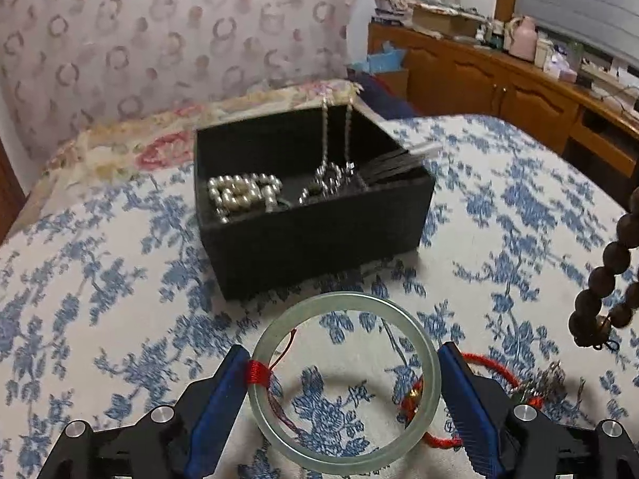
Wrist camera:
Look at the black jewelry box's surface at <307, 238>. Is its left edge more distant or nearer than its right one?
nearer
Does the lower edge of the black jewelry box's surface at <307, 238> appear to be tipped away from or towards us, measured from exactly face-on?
away from us
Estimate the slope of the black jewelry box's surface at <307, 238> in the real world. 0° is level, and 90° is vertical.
89 degrees
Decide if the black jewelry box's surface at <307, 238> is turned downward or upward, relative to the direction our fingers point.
downward
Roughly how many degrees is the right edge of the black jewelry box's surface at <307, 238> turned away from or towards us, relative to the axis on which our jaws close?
away from us by 22 degrees
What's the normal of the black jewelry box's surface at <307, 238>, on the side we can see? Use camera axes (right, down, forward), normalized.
(0.33, 0.65, -0.68)
